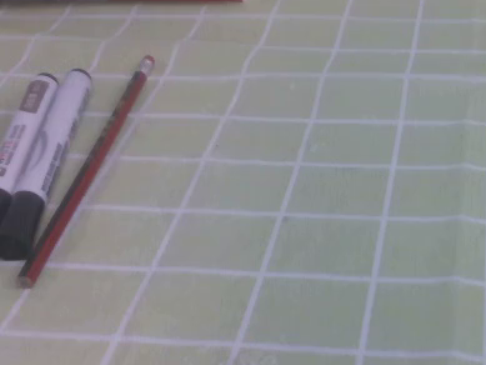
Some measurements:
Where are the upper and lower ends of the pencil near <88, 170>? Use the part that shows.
<152, 56> and <22, 286>
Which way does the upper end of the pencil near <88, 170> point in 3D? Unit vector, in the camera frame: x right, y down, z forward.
(0.20, -0.62, 0.76)
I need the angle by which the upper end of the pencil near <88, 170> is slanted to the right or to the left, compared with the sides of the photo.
29 deg to the right
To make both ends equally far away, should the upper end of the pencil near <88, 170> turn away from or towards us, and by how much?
turn it 48 deg towards us
